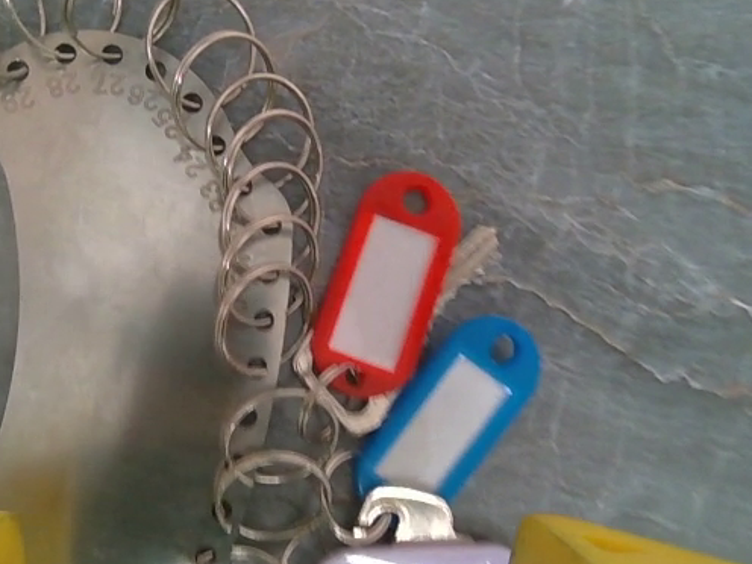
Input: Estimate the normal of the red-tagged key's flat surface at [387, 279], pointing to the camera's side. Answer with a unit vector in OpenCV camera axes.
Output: [0.25, -0.18, -0.95]
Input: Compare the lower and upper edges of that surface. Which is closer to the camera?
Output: lower
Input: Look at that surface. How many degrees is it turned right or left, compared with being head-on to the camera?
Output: 16 deg right
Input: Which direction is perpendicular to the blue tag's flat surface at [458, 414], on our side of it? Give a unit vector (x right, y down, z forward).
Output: [0.17, 0.10, -0.98]
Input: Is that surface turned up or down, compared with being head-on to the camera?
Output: down
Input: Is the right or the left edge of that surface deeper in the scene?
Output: right
